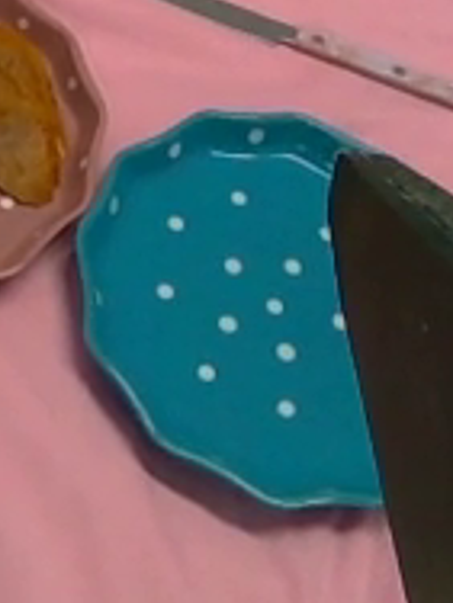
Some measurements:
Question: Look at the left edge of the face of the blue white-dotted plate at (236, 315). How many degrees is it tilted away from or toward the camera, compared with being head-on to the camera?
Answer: 20° toward

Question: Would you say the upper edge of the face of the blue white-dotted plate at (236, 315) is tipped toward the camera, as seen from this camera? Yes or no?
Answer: no

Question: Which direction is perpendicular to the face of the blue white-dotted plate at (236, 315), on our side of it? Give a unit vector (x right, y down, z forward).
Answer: (0.31, -0.45, -0.84)

